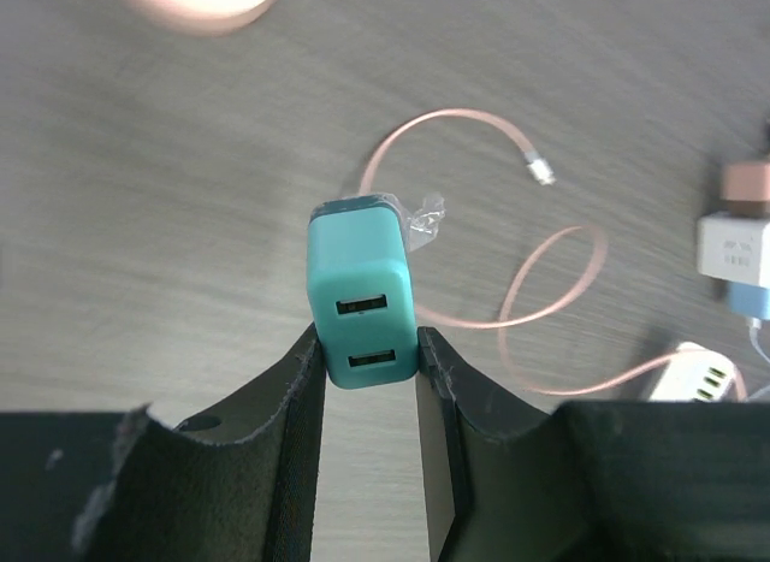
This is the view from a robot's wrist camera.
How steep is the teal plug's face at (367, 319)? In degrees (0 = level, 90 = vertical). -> 28 degrees.
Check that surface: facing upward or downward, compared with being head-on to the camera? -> Downward.
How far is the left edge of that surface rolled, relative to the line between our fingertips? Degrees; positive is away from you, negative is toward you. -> -6
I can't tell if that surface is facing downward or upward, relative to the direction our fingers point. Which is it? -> Upward.
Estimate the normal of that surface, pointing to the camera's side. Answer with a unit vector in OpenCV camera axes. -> x=0.11, y=0.53, z=-0.84
